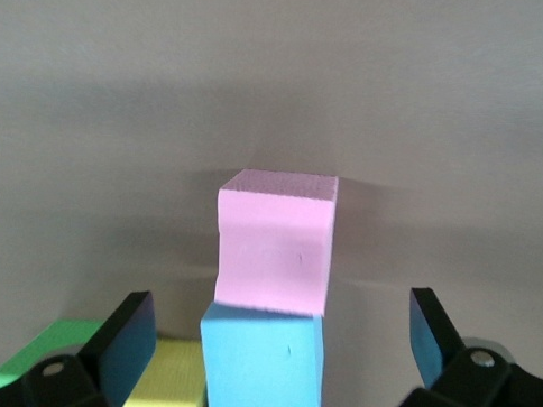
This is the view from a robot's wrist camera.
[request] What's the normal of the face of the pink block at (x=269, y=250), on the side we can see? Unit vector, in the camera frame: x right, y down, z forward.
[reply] x=-0.12, y=0.28, z=-0.95
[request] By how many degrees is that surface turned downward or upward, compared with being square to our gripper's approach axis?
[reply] Downward by 1°.
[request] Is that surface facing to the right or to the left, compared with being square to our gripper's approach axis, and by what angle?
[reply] To the left by 2°.
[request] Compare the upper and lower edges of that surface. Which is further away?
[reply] The lower edge.
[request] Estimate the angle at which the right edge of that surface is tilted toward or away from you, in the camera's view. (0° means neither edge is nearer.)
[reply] Toward me by 7°.
